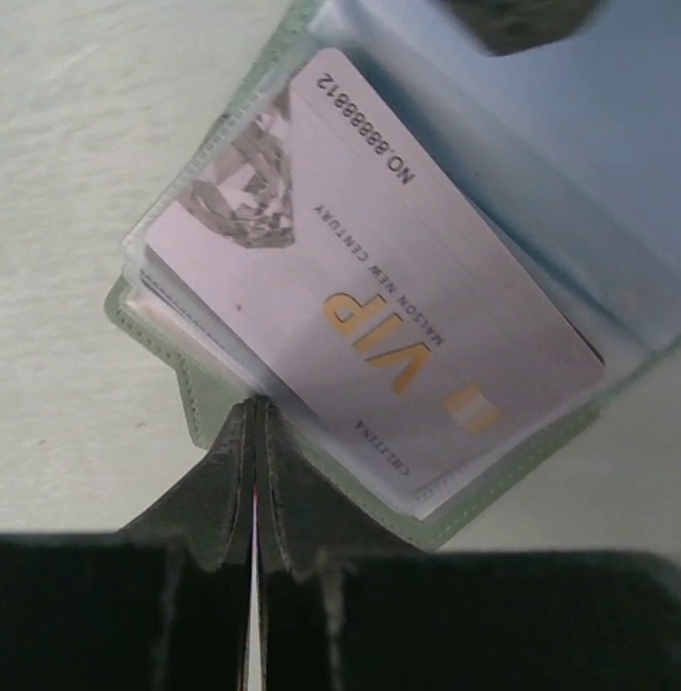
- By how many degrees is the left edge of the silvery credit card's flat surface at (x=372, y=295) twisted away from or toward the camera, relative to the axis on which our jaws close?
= Away from the camera by 9°
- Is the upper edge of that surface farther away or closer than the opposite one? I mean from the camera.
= Closer
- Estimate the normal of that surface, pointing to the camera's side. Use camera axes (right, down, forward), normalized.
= x=-0.04, y=0.39, z=-0.92
